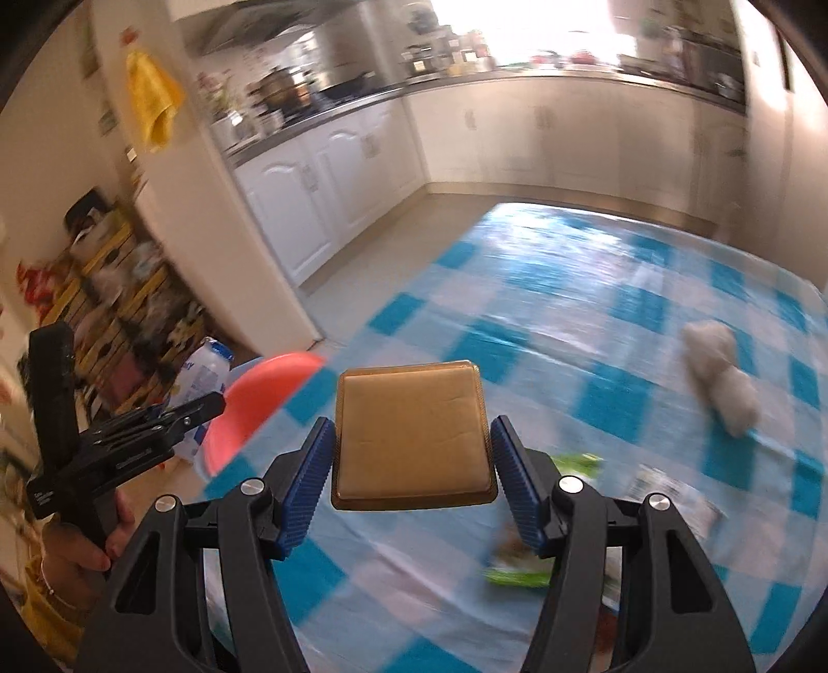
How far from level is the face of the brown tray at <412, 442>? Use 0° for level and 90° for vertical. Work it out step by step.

Normal (right, down, forward): [-0.03, -0.61, -0.79]
Up: [-0.24, -0.69, -0.68]
Result: 15 degrees.

